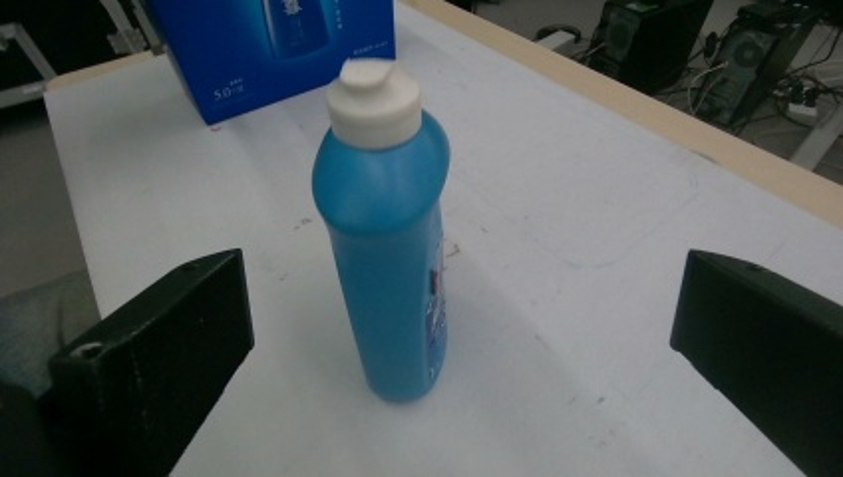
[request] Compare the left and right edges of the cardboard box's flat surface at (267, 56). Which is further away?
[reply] the right edge
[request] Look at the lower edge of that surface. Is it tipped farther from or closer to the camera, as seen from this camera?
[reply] farther
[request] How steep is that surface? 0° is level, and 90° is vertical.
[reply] 90 deg
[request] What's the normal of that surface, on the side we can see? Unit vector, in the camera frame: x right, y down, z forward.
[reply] [0.57, 0.60, -0.56]
